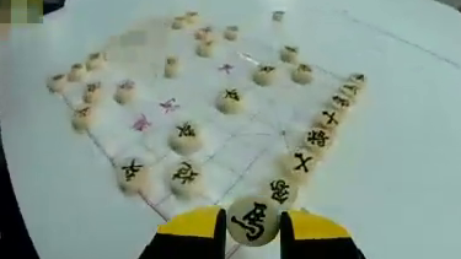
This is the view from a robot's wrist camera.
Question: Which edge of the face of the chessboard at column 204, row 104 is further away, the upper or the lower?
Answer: The upper edge.

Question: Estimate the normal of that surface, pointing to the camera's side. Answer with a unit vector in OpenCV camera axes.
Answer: [0.00, -0.69, -0.73]

